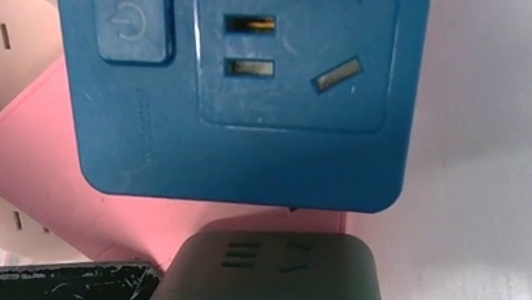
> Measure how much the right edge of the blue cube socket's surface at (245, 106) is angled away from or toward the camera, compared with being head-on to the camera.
toward the camera by 10 degrees
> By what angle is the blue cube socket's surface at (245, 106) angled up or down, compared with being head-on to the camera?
down by 8 degrees
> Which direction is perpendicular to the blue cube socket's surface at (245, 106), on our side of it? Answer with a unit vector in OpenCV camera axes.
[-0.14, 0.20, -0.97]
